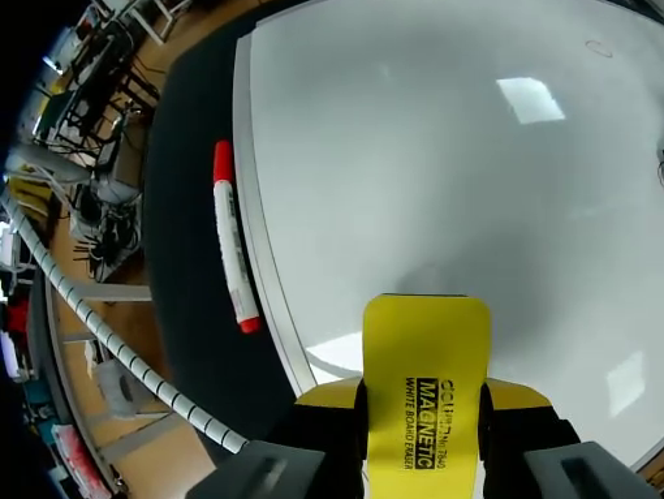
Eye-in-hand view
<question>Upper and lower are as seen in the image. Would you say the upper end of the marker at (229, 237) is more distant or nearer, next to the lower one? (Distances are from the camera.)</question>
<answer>More distant.</answer>
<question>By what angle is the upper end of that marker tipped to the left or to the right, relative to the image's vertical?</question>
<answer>To the left by 8 deg.</answer>
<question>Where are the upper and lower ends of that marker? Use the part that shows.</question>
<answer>(222, 140) and (251, 332)</answer>
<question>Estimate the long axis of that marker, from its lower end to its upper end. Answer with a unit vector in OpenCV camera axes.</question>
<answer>(-0.28, -0.93, 0.24)</answer>
